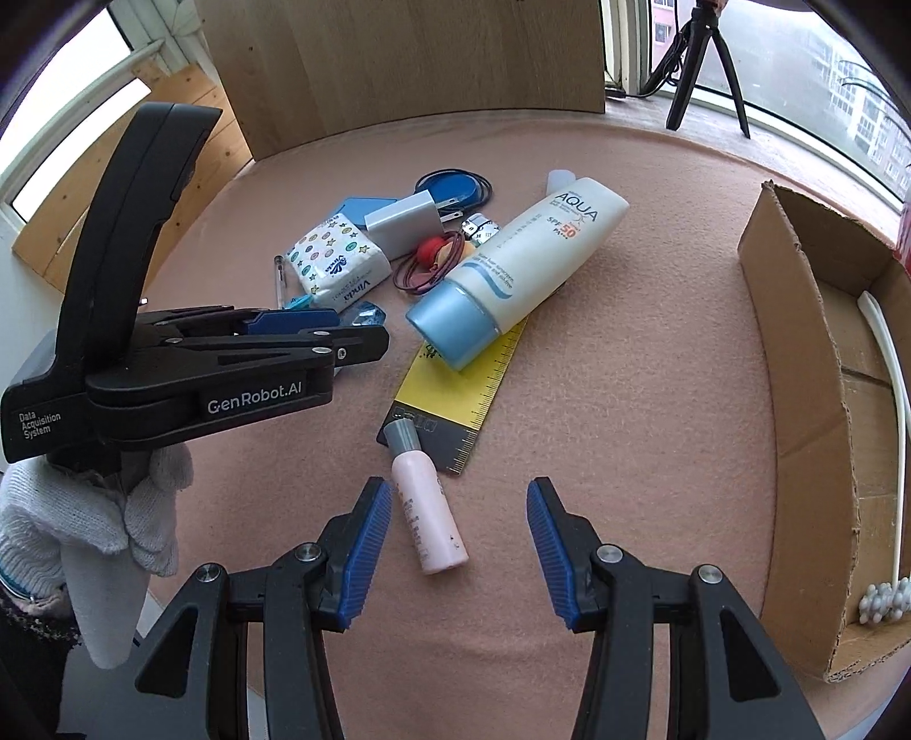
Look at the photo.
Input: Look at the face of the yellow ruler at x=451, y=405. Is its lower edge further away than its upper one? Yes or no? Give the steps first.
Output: Normal (right, down, forward): (-0.23, -0.46, -0.86)
Result: no
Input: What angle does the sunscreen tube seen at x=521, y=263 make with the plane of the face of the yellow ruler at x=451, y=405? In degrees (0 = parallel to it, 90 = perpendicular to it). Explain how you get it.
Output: Ends: right x=613, y=186; left x=431, y=346
Axis, left to right (right, down, forward): (0.72, -0.69, 0.05)
Other normal: (-0.23, -0.46, -0.86)
Result: 6°
